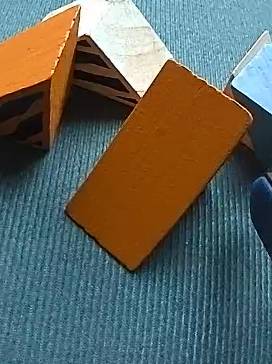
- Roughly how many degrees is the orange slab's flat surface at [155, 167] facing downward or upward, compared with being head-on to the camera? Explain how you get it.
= Normal (right, down, forward): x=-0.33, y=0.20, z=-0.92
Result: 10 degrees downward
